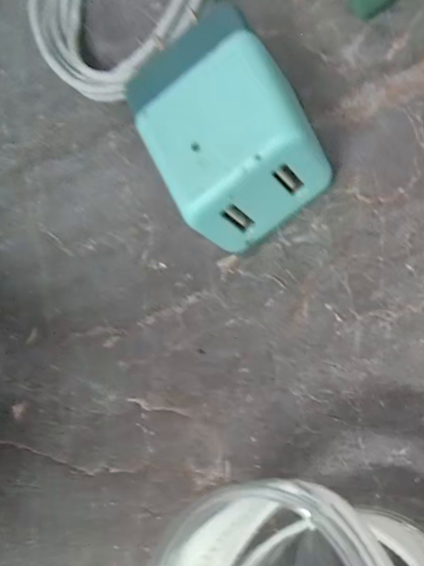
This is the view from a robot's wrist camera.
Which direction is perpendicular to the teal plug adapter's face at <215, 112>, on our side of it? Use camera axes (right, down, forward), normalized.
x=-0.56, y=-0.28, z=-0.78

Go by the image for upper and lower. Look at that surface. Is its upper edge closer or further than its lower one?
further

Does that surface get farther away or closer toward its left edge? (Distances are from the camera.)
farther away

